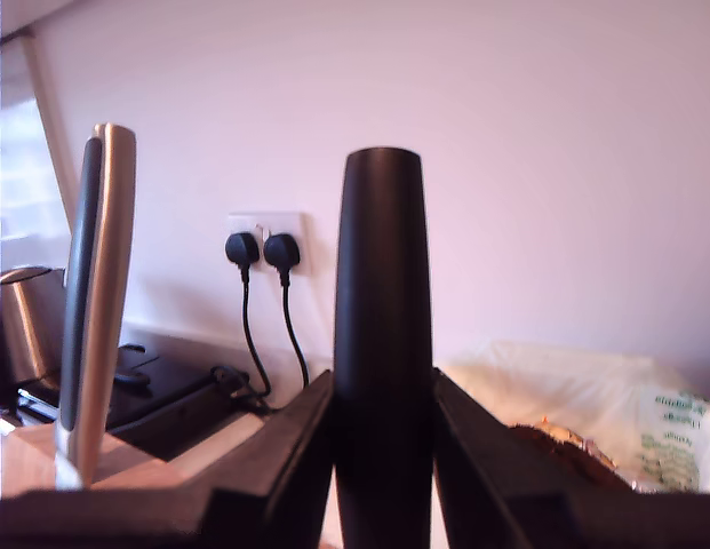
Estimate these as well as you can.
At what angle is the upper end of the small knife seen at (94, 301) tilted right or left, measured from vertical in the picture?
7 degrees right.
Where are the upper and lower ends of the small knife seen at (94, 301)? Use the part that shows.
(117, 125) and (71, 489)
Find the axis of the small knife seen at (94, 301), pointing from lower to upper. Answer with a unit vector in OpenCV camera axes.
(0.14, -0.99, -0.03)
